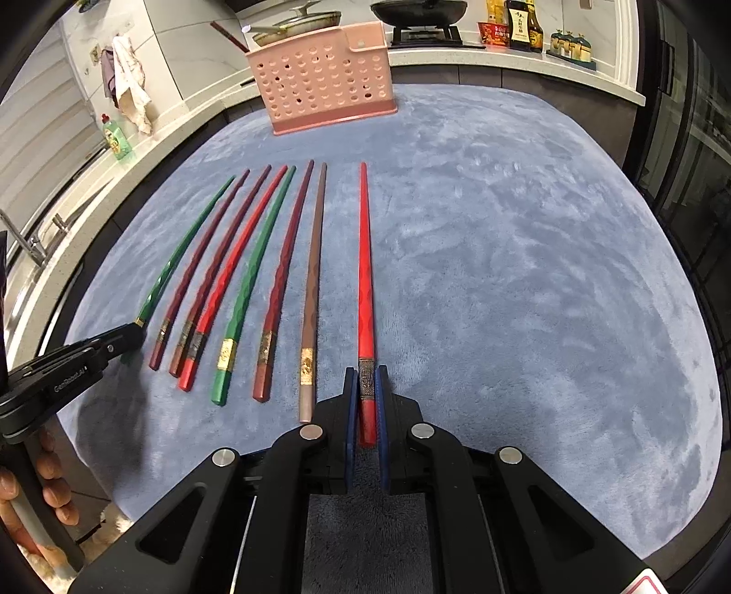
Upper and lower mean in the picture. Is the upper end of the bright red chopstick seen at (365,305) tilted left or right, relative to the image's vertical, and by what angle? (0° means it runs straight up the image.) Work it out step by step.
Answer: Ends: upper (363,162); lower (368,448)
Result: left by 1°
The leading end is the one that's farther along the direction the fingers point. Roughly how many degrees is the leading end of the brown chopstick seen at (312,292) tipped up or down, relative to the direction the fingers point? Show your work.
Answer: Ends: upper (324,163); lower (307,423)
Axis, lower to upper (right, down, forward): (-0.06, -0.80, 0.59)
Fingers: (0.00, -0.22, 0.98)
Result: up by 41°
